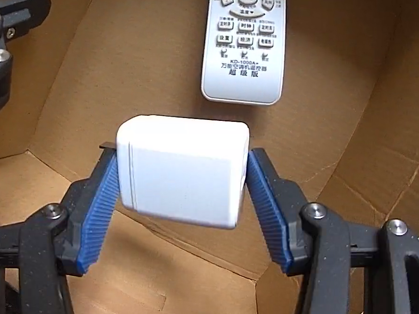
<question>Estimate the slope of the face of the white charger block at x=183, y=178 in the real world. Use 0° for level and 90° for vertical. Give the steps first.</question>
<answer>Normal (right, down, forward): (-0.14, 0.25, -0.96)
Up: (-0.06, 0.26, -0.96)
Result: 4 deg</answer>
